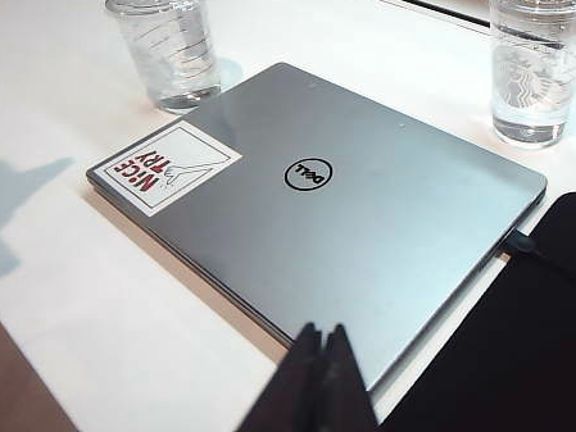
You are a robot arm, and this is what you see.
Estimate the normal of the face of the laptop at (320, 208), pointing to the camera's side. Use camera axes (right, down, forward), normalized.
x=-0.16, y=-0.70, z=-0.70
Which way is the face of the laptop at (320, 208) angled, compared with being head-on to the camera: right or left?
Left.
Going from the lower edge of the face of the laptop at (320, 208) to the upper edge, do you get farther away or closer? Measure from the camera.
Farther away.
